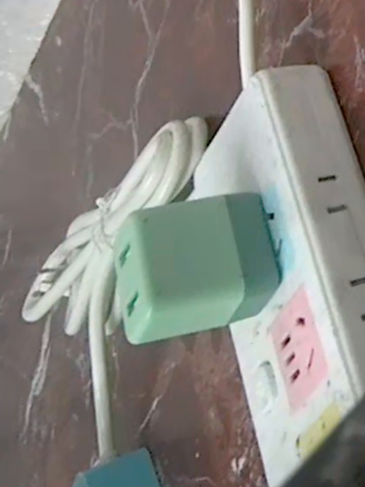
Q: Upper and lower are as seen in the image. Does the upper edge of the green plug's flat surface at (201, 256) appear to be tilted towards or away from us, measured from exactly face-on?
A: away from us
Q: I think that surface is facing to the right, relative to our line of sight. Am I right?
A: yep
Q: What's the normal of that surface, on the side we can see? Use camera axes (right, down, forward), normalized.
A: (0.26, -0.45, -0.86)
